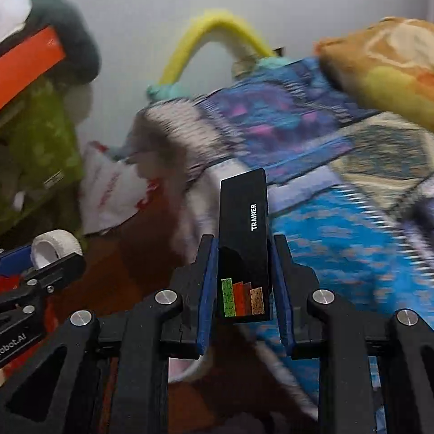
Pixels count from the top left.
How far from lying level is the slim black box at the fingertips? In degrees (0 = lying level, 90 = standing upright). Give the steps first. Ends: lower (245, 322); upper (244, 168)
Axis, upper to lower (right, down, forward): x=-0.05, y=0.87, z=-0.49
Up: x=-0.16, y=-0.63, z=-0.76
Result: 10 degrees.
